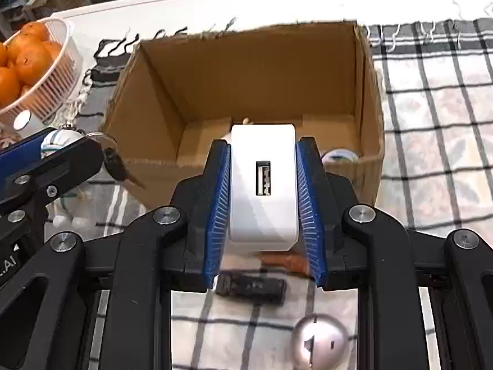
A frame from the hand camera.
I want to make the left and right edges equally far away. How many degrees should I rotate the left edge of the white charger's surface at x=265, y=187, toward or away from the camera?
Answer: Turn it 4 degrees away from the camera
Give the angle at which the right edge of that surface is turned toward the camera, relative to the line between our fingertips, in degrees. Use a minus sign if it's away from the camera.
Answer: -3
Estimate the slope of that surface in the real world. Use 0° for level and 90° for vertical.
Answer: 23 degrees
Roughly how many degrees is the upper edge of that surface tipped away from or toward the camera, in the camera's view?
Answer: 6 degrees away
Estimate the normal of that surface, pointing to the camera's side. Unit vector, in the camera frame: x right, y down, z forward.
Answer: (0.02, -0.11, -0.99)
